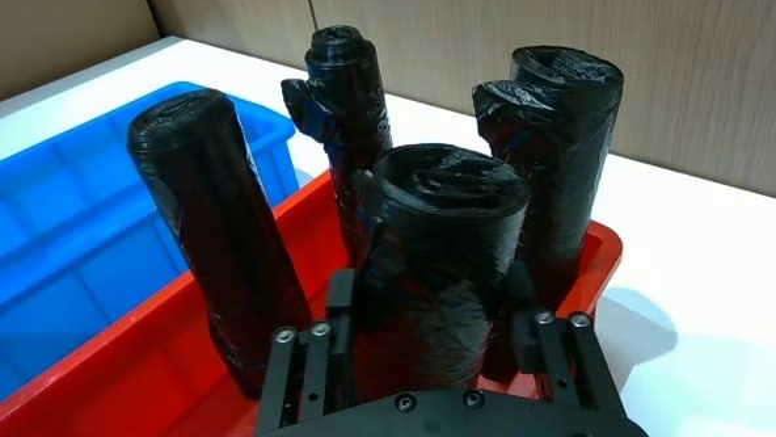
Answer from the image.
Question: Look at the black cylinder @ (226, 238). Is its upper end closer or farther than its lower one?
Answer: closer

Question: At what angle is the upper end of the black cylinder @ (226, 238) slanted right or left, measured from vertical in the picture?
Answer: 22 degrees left

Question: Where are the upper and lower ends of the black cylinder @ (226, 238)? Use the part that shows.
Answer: (171, 98) and (285, 382)

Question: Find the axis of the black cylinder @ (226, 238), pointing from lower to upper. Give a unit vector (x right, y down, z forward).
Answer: [-0.17, -0.78, -0.60]

